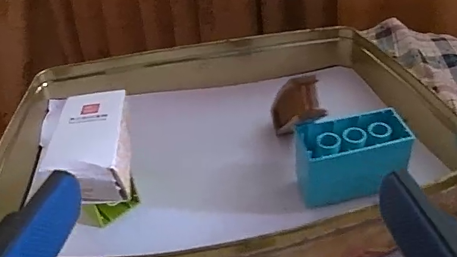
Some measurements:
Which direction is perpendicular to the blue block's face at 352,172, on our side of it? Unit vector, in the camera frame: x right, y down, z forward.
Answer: (0.07, 0.58, -0.81)
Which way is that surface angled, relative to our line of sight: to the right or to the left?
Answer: right
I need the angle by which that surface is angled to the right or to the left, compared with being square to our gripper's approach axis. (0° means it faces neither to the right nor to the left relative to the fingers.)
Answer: right by 4 degrees
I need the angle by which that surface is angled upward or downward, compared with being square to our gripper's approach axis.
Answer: down by 11 degrees
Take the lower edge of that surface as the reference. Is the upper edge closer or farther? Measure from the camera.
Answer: closer
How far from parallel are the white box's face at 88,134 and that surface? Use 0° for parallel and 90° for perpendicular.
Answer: 89 degrees
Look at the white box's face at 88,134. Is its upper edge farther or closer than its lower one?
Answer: farther
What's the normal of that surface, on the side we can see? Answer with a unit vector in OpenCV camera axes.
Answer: (-0.03, -0.80, -0.59)
